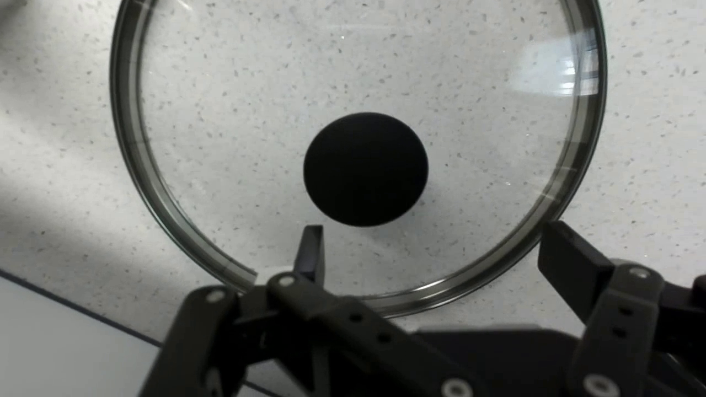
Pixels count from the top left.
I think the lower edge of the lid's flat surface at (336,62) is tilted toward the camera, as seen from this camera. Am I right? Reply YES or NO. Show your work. Normal (right, down, forward): (0.02, 0.46, -0.89)
Result: NO
